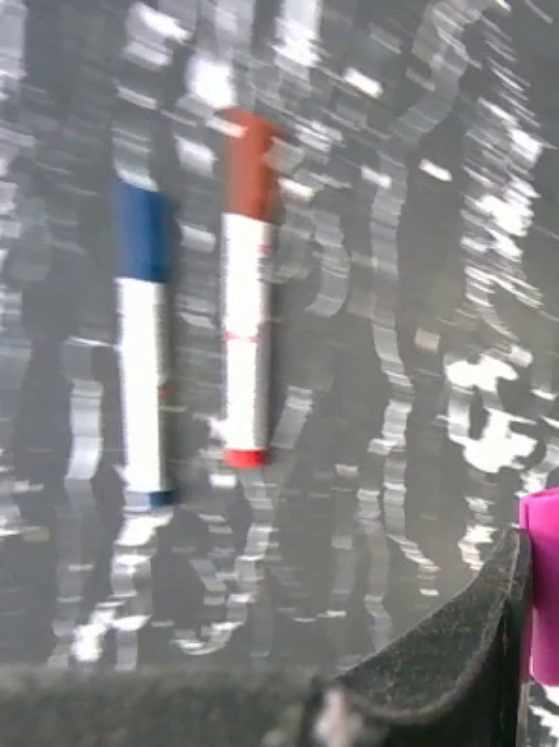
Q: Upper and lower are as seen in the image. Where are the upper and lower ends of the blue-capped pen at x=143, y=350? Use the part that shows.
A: x=143, y=183 and x=144, y=509
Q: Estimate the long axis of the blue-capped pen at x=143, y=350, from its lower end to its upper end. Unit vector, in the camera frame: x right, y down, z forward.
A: (0.04, -1.00, -0.07)
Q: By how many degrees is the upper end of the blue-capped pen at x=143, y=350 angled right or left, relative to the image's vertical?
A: 0°.
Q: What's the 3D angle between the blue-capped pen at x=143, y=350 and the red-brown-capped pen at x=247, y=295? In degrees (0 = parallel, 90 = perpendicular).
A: 2°.
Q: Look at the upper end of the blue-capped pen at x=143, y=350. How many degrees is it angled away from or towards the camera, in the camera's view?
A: 3° towards.
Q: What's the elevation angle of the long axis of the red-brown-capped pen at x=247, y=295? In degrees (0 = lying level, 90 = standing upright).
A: 1°.
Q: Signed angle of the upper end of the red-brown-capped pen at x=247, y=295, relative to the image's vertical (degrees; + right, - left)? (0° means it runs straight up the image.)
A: 1
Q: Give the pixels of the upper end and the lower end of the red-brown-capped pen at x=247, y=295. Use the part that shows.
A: x=251, y=111 and x=243, y=465
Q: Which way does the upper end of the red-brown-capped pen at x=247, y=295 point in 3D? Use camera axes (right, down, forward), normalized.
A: (0.04, -1.00, -0.03)
